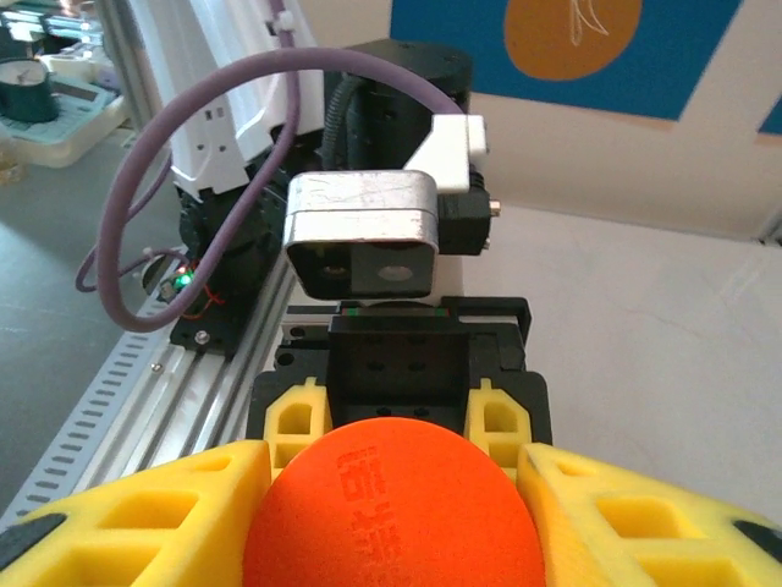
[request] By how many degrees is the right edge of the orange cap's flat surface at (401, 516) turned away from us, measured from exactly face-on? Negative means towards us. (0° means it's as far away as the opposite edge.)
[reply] -1
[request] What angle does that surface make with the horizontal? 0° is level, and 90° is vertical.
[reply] 18 deg
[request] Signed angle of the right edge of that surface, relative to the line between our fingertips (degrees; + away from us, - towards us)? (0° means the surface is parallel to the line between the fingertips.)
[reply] -2
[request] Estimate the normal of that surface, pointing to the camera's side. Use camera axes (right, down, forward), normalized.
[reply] [-0.03, -0.46, -0.89]
